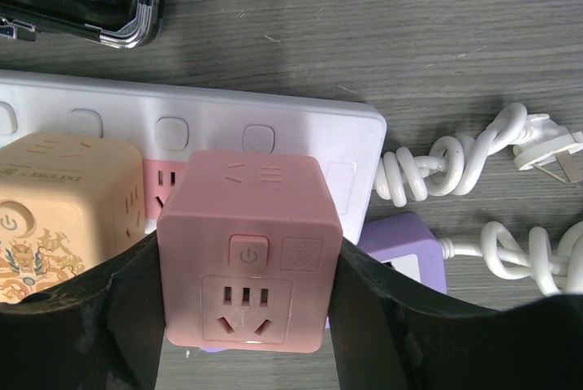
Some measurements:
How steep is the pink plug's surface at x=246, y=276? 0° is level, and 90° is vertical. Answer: 2°
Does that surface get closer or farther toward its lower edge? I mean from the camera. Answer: Farther
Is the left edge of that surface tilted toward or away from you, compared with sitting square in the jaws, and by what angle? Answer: 1° away
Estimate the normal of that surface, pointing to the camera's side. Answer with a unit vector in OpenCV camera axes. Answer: (0.07, 0.39, -0.92)
